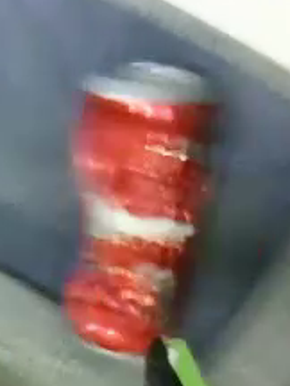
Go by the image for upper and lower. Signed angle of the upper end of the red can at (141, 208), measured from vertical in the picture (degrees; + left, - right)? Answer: -7
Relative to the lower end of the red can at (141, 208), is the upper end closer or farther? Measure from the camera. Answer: closer
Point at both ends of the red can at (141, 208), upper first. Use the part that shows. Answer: (155, 63) and (120, 352)
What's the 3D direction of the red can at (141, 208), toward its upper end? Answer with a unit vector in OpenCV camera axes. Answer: [0.11, -0.90, -0.42]
